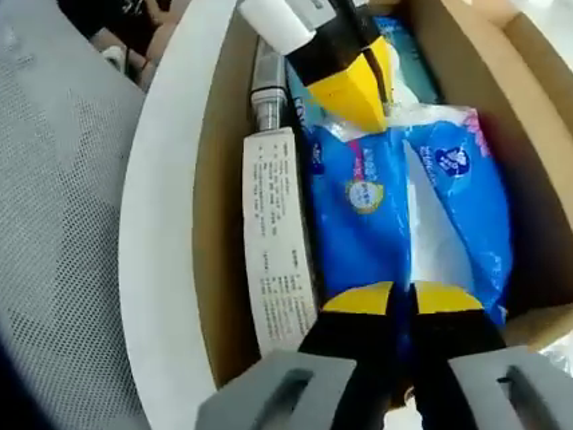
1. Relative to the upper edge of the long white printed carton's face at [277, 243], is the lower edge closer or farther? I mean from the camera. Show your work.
Normal (right, down, forward): x=-0.15, y=-0.33, z=-0.93
Result: closer
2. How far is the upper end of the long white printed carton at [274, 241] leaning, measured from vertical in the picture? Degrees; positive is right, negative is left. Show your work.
Ends: upper [270, 127]; lower [293, 353]
Result: -6
